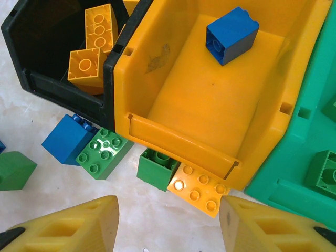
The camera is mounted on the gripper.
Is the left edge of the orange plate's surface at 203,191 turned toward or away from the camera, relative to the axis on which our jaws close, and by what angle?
away from the camera by 10 degrees
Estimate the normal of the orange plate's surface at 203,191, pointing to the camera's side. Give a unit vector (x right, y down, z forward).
x=-0.17, y=-0.22, z=-0.96
